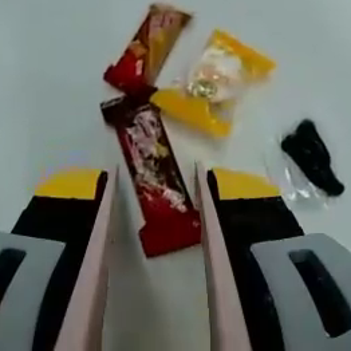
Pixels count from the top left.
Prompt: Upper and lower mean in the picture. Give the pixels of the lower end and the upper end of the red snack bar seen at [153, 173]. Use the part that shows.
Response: [180, 249] and [128, 95]

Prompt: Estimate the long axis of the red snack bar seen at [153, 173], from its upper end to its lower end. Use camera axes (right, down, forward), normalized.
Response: (0.33, 0.93, -0.18)

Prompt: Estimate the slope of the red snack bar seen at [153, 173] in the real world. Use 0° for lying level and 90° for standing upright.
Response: 3 degrees

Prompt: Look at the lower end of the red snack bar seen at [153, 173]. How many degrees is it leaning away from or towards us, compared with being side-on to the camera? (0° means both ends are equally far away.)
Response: towards by 13 degrees

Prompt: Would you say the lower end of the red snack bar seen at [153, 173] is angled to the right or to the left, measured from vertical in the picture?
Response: right

